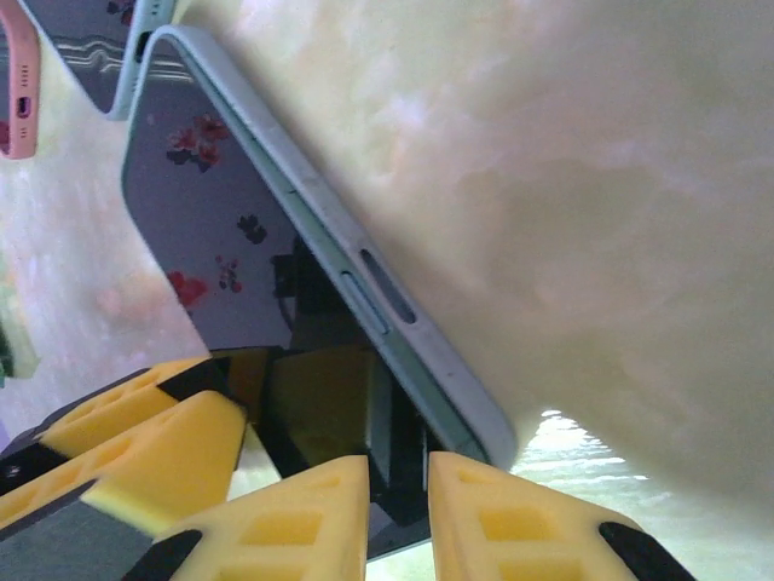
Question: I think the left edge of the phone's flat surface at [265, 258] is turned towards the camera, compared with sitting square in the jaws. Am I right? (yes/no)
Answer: No.

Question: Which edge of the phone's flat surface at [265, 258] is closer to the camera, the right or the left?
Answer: Right.

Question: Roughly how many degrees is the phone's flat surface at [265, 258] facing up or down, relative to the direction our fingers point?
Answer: 6 deg up.

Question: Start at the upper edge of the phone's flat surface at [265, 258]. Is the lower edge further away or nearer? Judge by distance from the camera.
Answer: Further away.

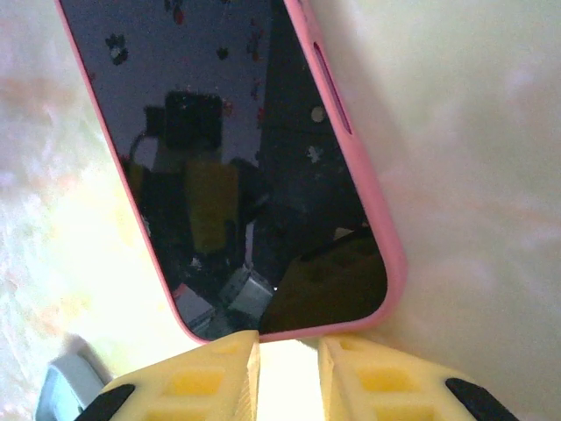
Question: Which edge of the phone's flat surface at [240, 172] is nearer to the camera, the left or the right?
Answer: Right.

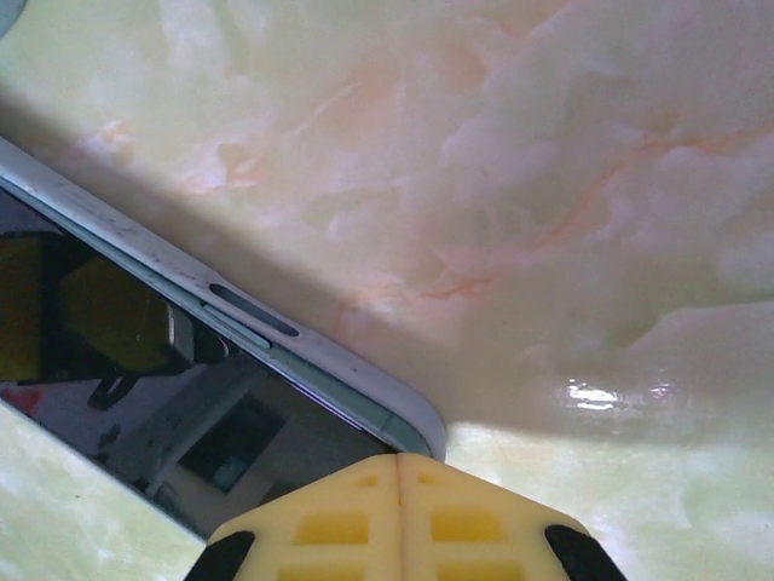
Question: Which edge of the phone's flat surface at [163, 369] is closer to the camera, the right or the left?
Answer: Right.

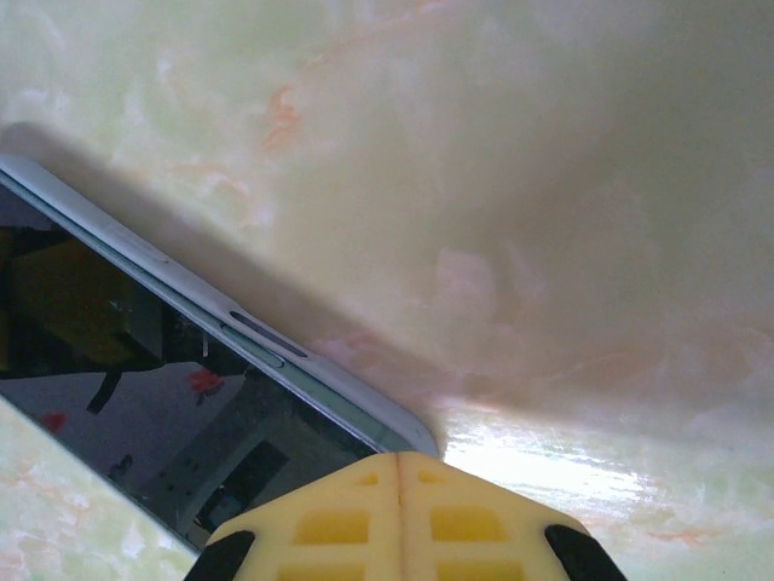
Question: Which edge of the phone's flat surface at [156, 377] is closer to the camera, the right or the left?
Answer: Right.

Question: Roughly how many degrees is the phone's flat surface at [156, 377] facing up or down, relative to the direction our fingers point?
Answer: 13 deg up.

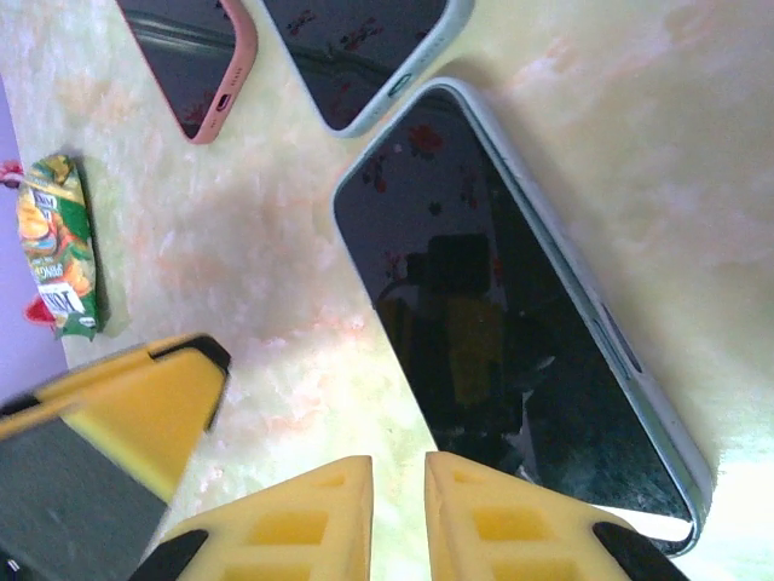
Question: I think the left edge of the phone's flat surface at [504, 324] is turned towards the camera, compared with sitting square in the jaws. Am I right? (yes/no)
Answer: No.

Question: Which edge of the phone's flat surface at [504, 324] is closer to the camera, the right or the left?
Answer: Right.

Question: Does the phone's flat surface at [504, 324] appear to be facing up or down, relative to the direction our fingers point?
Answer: Up.

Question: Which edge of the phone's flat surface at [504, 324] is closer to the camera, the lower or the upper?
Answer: Upper.

